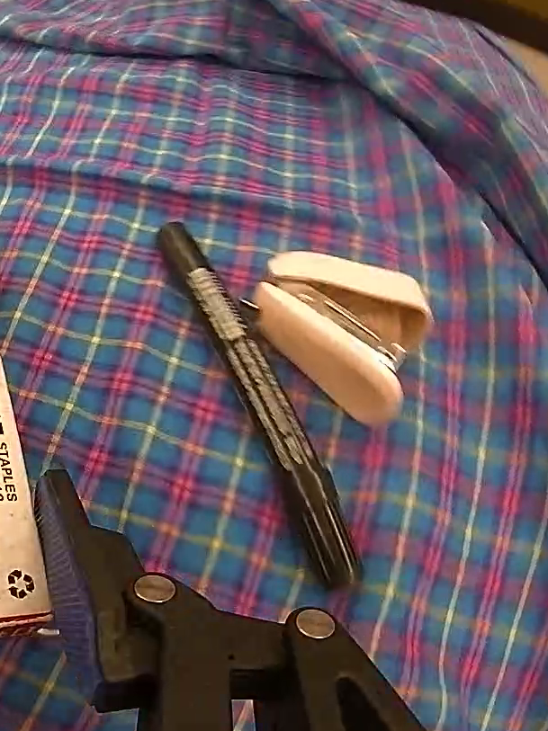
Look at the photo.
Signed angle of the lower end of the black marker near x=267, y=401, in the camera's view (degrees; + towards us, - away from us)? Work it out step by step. Ends: lower x=347, y=586; upper x=164, y=225
Axis, upper to lower (right, down, forward): [0.48, 0.81, -0.33]
Result: 19
